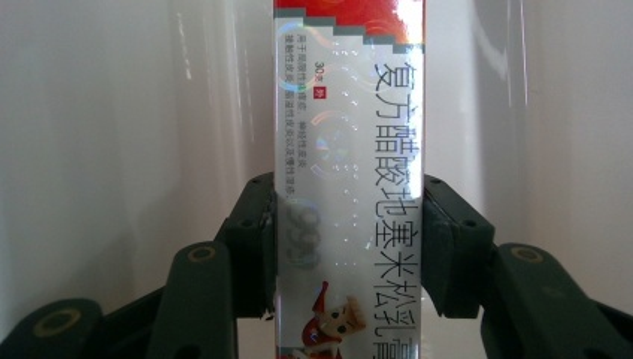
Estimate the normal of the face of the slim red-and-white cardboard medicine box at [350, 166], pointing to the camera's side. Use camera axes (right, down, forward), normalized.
x=-0.01, y=0.03, z=-1.00

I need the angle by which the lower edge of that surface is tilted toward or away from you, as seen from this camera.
0 deg

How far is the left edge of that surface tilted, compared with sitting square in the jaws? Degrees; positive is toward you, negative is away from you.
-1

